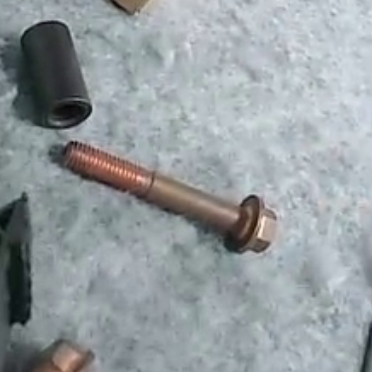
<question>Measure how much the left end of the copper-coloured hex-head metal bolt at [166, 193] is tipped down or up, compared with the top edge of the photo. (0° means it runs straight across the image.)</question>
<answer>Up by 22 degrees</answer>
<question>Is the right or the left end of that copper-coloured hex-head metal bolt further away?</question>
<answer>Right</answer>
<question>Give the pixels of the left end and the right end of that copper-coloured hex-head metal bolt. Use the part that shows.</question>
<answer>[63, 151] and [274, 237]</answer>
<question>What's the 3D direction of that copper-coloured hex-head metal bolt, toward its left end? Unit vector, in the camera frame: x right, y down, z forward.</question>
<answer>x=-0.88, y=-0.36, z=-0.32</answer>
